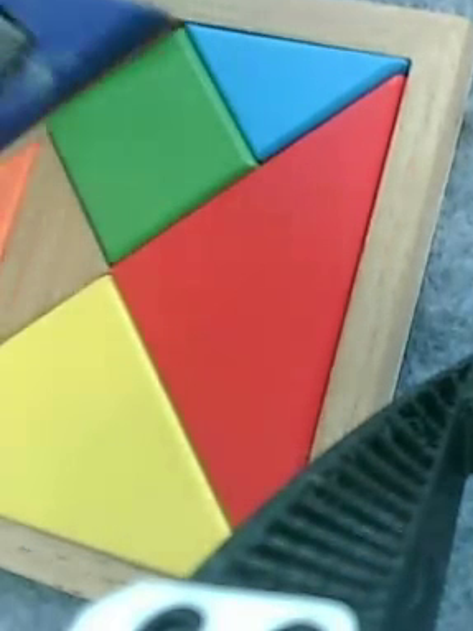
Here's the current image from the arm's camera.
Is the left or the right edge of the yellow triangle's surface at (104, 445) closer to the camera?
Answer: right
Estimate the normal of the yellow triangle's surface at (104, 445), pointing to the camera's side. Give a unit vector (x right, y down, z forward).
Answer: (-0.53, -0.03, -0.85)
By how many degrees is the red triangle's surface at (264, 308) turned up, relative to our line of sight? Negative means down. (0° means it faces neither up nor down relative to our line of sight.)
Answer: 4
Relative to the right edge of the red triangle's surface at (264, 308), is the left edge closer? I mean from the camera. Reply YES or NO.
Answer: NO
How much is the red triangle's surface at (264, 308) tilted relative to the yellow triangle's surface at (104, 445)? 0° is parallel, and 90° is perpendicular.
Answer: 3°
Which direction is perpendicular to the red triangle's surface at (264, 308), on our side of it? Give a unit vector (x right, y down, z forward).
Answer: (-0.49, -0.05, -0.87)
